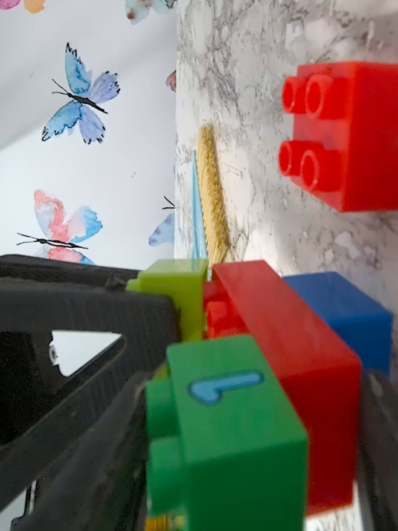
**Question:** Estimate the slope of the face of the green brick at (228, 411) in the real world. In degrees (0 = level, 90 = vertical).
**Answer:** 85°

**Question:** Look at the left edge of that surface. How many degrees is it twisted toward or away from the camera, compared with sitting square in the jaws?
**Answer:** away by 2°

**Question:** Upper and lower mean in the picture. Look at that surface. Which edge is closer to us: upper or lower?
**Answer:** lower

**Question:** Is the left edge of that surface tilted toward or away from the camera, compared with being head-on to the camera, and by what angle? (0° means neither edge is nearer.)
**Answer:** away by 5°

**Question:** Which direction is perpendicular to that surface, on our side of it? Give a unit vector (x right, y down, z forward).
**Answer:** x=-0.07, y=-0.92, z=-0.39

